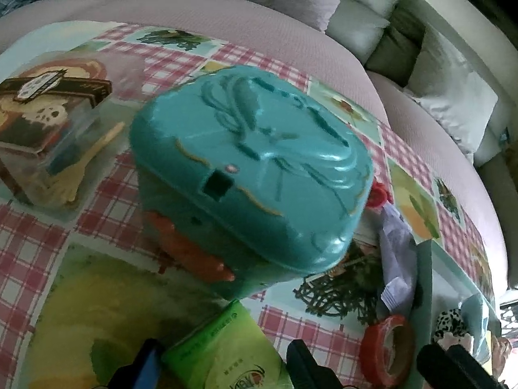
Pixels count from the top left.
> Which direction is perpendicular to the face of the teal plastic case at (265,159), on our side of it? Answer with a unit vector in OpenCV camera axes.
[0.33, -0.48, -0.81]
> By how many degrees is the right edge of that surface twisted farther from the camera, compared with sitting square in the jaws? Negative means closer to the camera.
11
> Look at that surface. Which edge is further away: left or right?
Right.
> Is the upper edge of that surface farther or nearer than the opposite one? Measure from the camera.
Farther.
